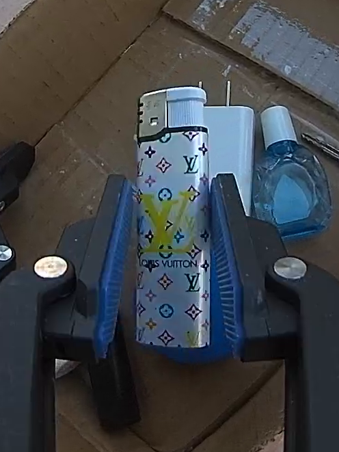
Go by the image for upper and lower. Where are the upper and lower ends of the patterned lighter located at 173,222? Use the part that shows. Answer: 175,87 and 171,355
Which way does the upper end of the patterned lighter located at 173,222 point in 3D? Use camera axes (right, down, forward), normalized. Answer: (0.01, -1.00, -0.07)
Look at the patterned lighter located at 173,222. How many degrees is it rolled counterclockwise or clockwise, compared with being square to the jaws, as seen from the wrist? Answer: clockwise by 1°
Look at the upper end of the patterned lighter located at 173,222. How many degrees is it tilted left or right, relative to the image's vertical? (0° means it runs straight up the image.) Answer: right by 1°
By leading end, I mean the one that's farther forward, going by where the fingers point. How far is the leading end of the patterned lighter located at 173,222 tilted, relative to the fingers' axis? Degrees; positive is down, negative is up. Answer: -59
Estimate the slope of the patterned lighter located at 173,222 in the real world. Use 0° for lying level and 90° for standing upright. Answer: 13°
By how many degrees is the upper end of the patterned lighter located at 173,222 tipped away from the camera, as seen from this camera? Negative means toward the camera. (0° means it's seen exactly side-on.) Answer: -4
